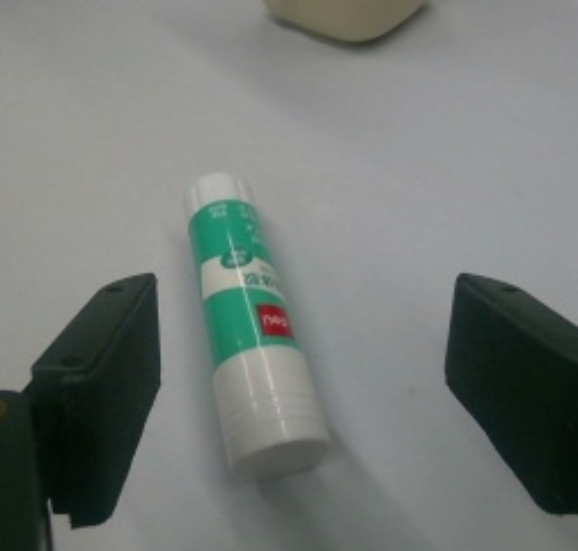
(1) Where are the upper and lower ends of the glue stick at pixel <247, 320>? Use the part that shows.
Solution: <214, 174> and <282, 474>
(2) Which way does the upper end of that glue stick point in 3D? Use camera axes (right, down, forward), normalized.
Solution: x=-0.24, y=-0.79, z=0.57
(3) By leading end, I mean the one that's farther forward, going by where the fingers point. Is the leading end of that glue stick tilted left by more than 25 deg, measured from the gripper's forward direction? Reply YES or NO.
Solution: NO
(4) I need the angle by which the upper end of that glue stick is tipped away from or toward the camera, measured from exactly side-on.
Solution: 34 deg away
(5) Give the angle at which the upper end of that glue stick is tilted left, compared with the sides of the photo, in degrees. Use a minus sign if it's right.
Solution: 13
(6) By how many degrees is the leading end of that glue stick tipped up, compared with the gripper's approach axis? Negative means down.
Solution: 35
